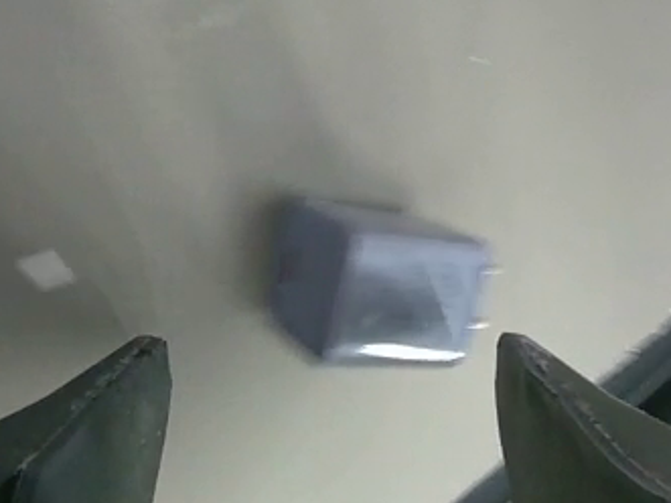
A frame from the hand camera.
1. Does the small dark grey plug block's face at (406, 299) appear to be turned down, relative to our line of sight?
Yes
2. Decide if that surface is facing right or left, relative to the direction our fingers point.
Right
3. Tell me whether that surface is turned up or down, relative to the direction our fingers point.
Up
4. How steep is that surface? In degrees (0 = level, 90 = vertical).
3 degrees
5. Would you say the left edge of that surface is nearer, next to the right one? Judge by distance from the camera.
Yes
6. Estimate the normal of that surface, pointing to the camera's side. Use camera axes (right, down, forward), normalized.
[0.48, 0.25, -0.84]
